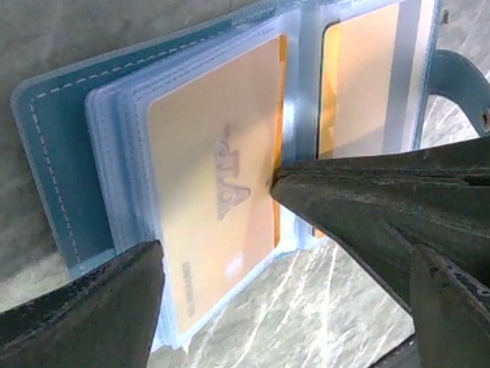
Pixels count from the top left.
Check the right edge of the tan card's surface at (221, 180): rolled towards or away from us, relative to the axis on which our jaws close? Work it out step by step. Normal (right, down, forward): [0.76, 0.38, -0.53]
Line between the fingertips: [0.99, 0.01, -0.11]
Result: Away.
